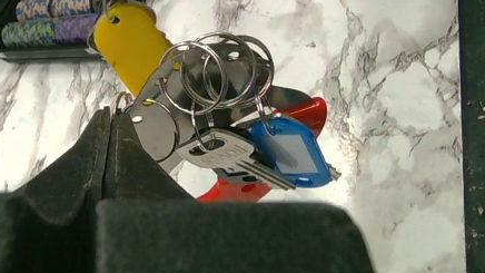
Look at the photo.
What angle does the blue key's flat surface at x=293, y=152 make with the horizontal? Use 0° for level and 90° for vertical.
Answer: 77 degrees
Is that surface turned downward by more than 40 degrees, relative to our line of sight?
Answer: yes
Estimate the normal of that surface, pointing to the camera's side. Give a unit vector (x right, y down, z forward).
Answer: [-0.04, 0.75, -0.66]
